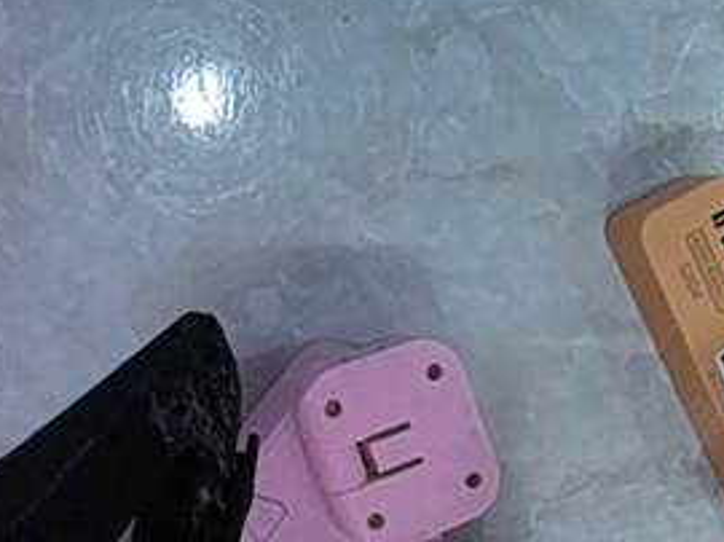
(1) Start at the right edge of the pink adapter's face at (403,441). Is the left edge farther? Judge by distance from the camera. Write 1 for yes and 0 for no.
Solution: 0
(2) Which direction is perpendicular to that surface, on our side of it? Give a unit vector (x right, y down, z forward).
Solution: x=0.28, y=0.00, z=-0.96
